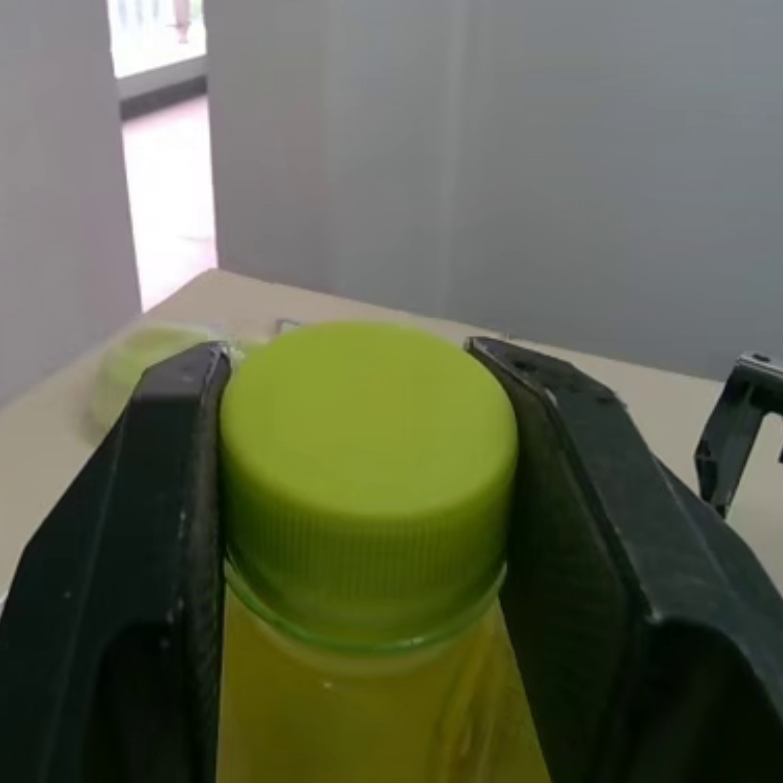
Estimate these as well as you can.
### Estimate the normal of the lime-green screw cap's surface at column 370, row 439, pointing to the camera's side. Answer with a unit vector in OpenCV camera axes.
[0.08, -0.75, -0.65]

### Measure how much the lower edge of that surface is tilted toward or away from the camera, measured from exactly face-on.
46 deg toward the camera

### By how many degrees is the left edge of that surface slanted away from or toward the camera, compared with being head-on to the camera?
6 deg toward the camera

